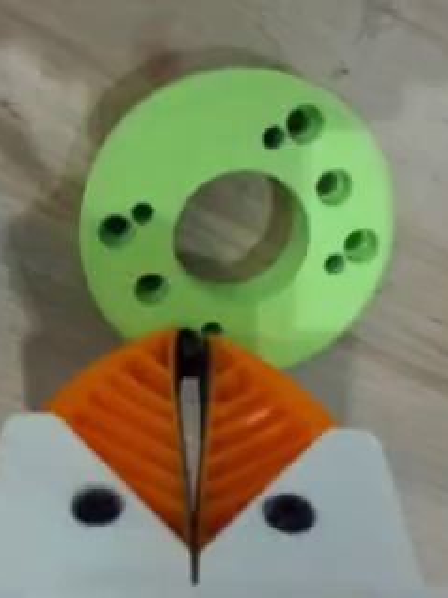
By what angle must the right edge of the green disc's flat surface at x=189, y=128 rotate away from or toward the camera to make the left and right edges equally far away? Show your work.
Normal (right, down, forward): [0.17, 0.32, -0.93]
Result: Turn it toward the camera by 7°.

